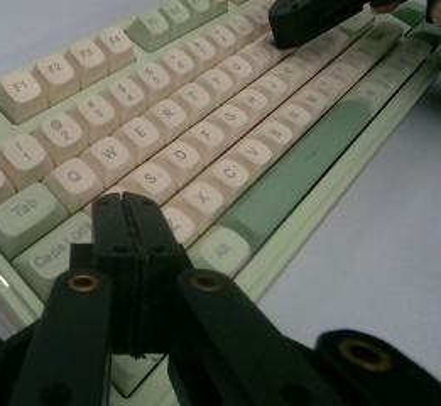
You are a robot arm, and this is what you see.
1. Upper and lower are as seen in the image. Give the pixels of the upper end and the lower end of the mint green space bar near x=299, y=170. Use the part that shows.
x=433, y=30 and x=203, y=272
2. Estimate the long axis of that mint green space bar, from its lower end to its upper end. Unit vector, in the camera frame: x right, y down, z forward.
x=0.53, y=-0.53, z=0.66
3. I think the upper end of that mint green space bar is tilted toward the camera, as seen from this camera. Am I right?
no
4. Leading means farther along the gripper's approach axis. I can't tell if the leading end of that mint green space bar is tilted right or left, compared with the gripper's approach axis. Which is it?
right
